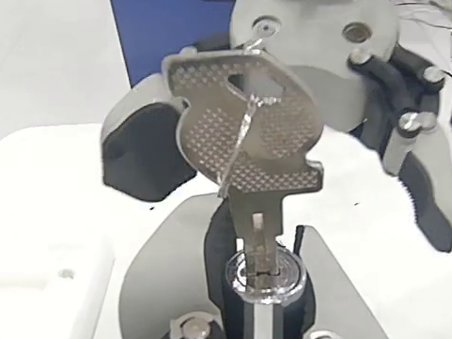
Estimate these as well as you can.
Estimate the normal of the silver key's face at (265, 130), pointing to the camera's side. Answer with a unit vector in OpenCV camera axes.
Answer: (-0.10, 0.09, -0.99)
